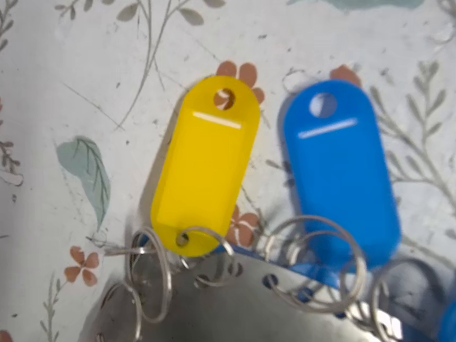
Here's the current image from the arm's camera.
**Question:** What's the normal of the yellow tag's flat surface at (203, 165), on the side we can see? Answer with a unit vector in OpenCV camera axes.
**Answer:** (0.07, -0.12, -0.99)

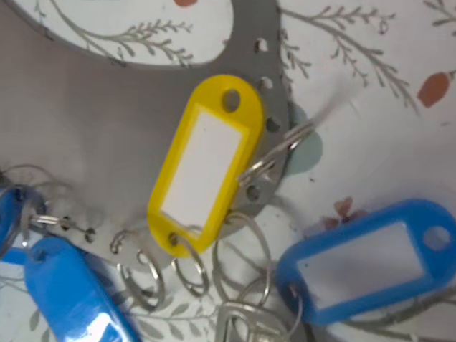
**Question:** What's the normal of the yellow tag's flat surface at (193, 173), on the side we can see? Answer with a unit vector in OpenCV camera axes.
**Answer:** (-0.46, 0.06, -0.88)

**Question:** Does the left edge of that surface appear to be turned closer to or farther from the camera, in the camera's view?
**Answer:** Farther

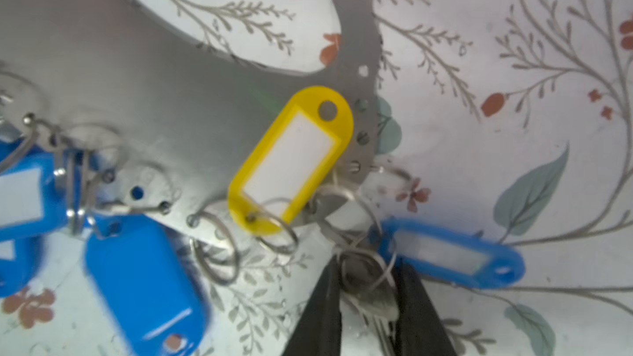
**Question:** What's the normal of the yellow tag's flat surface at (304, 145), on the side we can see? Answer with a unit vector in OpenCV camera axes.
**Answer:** (-0.16, 0.22, -0.96)

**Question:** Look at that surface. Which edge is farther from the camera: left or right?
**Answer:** Left

